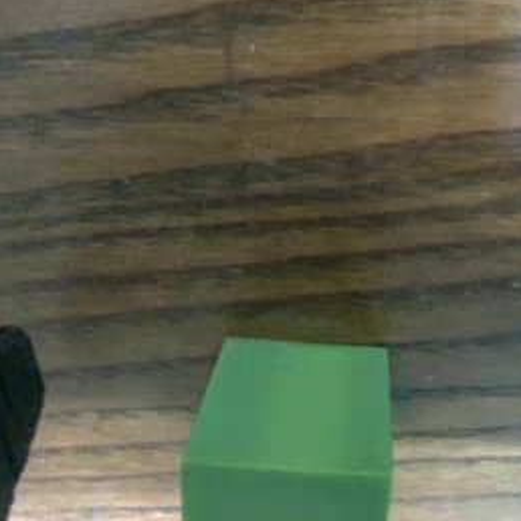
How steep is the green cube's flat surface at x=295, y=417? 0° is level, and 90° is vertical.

88 degrees

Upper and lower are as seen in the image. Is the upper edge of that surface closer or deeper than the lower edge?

deeper

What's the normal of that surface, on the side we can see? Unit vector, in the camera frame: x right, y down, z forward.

[0.00, -0.87, -0.49]

